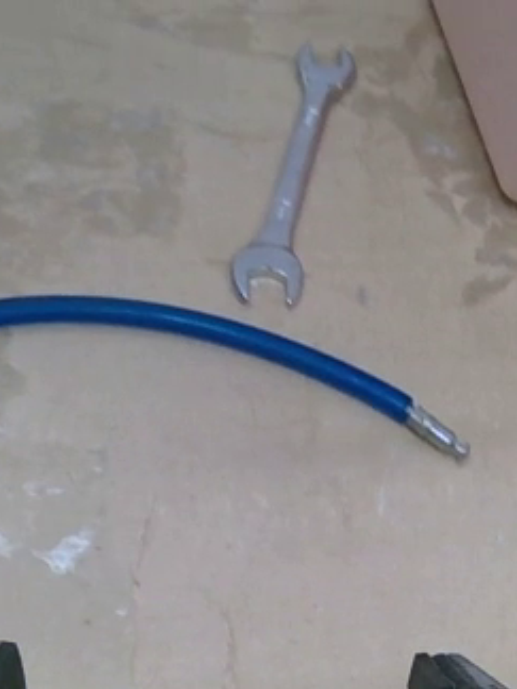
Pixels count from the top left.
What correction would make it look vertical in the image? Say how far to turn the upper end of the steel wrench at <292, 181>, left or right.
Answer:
Turn it 16 deg left
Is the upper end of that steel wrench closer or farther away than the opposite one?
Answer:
Farther away
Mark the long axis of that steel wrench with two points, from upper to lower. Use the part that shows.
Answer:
<332, 45> and <255, 306>
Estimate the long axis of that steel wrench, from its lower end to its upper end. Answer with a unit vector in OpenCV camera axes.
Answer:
x=0.24, y=-0.82, z=0.53
